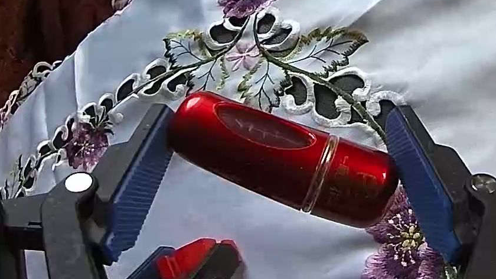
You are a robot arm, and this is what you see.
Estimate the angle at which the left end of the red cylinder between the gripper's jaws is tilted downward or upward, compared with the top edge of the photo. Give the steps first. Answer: Ends: left <175, 113>; right <392, 198>
Result: 21° upward
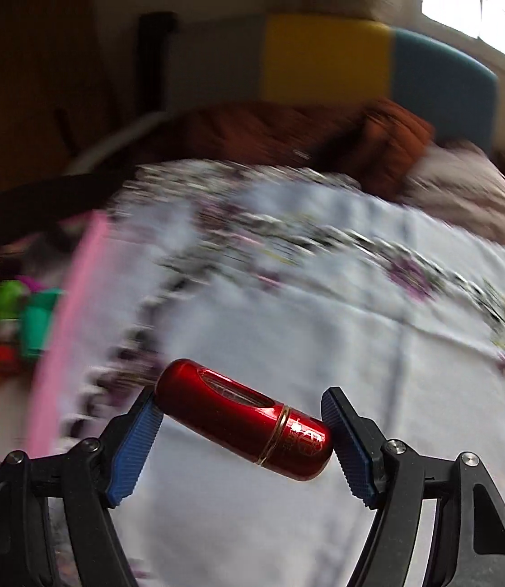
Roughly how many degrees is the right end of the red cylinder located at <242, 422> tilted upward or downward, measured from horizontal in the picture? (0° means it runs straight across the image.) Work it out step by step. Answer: Ends: right <326, 463>; left <160, 375>
Result: 28° downward
